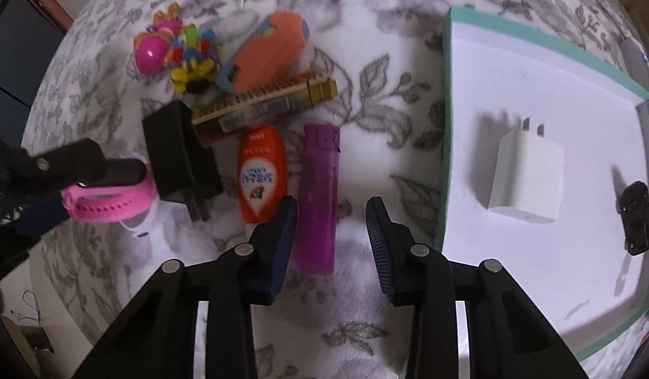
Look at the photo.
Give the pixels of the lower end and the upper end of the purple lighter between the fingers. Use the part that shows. <314, 274> and <323, 124>
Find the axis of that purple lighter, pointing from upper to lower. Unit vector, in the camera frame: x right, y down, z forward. [-0.06, 0.99, -0.11]
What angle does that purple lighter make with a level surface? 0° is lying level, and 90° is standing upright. 0°
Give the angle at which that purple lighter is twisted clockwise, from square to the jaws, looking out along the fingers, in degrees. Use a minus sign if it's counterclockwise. 3
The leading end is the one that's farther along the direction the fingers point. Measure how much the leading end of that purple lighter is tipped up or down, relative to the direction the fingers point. 57° up
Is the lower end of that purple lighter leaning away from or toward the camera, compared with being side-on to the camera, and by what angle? 4° toward
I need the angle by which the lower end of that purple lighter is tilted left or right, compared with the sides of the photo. 3° left
